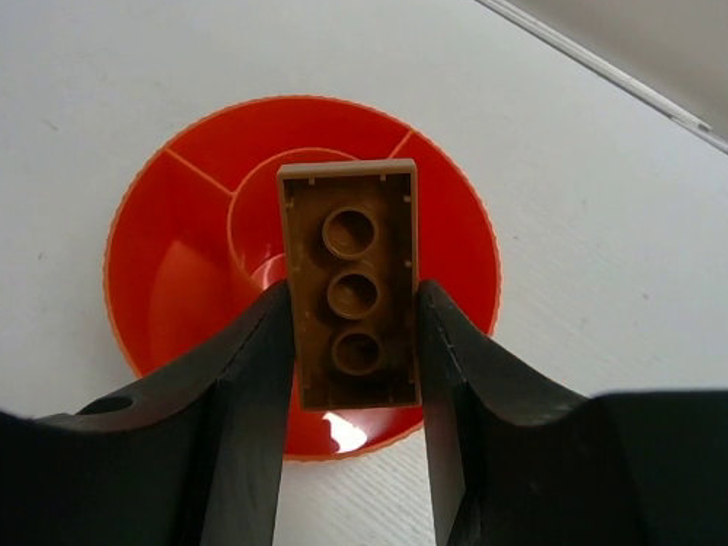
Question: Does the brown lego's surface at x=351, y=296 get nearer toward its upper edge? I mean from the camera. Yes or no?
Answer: Yes.

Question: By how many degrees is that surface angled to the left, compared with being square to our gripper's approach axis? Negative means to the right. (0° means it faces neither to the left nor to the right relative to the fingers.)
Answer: -6

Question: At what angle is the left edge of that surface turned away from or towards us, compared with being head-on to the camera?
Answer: Towards by 2 degrees.

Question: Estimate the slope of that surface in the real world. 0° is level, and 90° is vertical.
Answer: 42 degrees.

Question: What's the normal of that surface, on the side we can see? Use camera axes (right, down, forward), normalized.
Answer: x=0.06, y=0.34, z=-0.94

